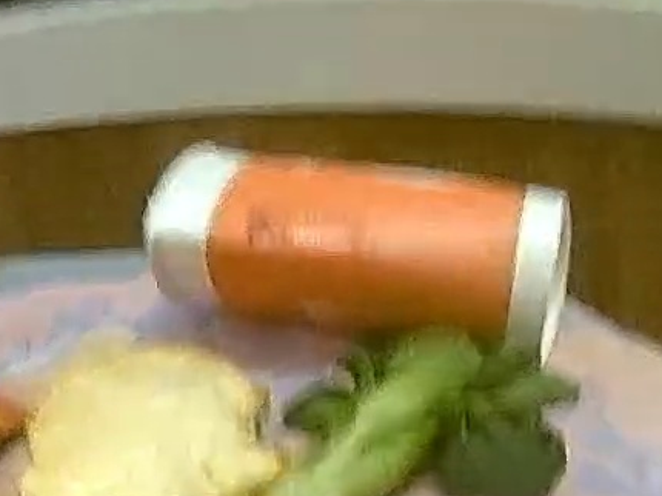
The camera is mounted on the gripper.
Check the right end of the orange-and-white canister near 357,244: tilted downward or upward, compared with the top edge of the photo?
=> Downward
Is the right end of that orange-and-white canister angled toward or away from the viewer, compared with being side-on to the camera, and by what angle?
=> 11 degrees toward the viewer
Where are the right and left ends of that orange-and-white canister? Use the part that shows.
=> 568,281 and 144,218
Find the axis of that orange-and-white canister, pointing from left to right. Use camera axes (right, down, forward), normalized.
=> (0.97, 0.14, -0.21)
